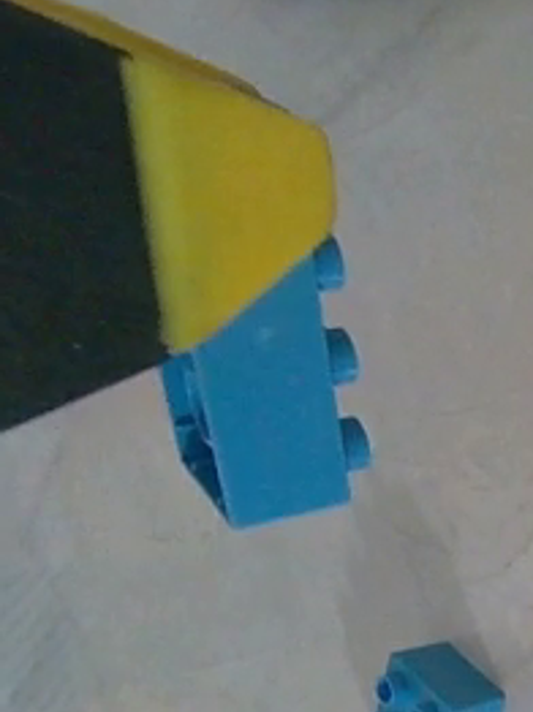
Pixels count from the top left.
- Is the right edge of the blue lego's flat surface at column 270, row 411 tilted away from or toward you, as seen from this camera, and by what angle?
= 4 degrees toward
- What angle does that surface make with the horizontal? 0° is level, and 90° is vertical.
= 59 degrees
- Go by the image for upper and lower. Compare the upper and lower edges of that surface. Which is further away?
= lower
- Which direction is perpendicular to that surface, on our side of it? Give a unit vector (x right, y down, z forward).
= [-0.07, 0.17, -0.98]
